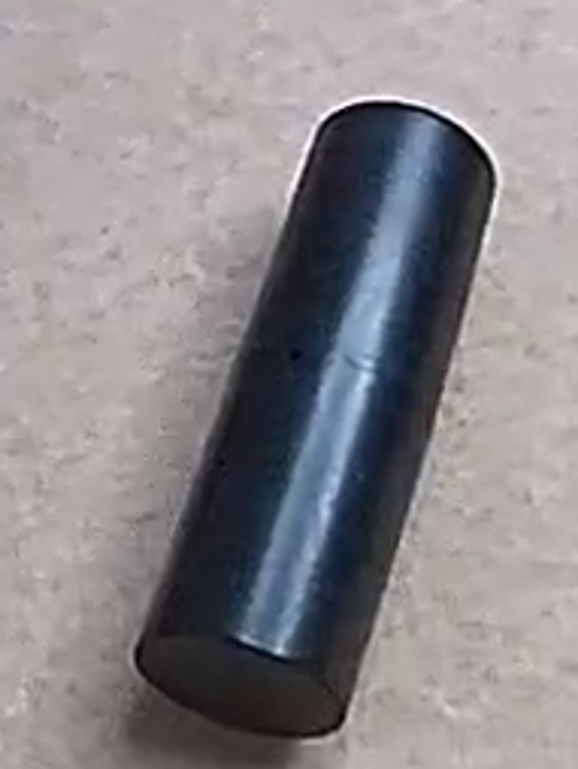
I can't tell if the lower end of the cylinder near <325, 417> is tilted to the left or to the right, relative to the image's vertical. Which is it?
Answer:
To the left
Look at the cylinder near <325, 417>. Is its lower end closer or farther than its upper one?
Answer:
Closer
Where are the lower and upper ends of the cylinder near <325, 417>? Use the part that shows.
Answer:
<236, 733> and <408, 101>
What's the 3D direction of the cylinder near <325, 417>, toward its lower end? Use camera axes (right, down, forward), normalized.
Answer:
(-0.24, 0.84, -0.49)
